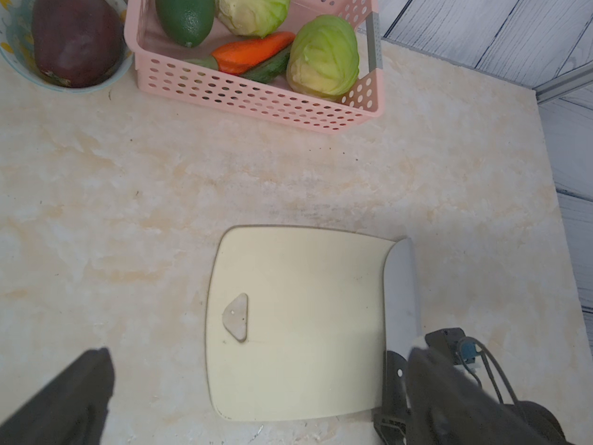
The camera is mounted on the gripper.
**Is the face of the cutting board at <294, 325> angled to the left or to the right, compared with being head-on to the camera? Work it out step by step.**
Normal (right, down, forward): [0.51, -0.09, -0.85]
Result: Right.

